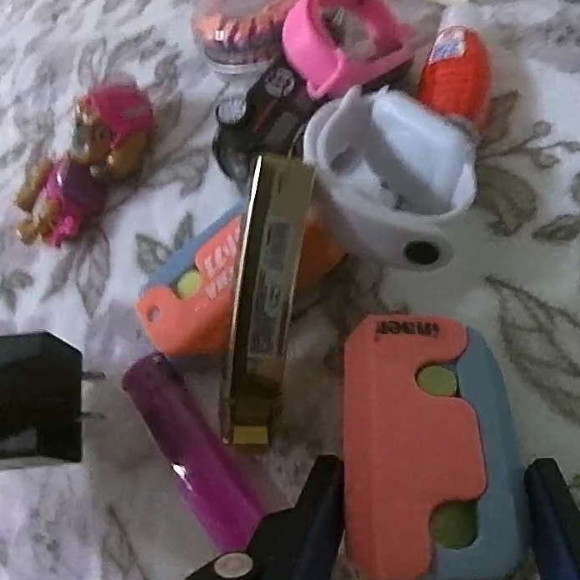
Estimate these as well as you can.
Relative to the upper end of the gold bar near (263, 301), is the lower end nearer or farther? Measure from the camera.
farther

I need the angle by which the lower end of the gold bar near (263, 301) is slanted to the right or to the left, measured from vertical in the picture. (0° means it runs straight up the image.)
left by 9 degrees

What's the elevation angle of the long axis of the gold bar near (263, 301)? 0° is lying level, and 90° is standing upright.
26 degrees

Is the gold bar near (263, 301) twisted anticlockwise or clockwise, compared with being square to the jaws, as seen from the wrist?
clockwise

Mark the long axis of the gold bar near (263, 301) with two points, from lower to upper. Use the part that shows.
(245, 448) and (291, 156)

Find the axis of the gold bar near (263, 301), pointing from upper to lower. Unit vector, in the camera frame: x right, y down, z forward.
[-0.17, 0.98, 0.14]

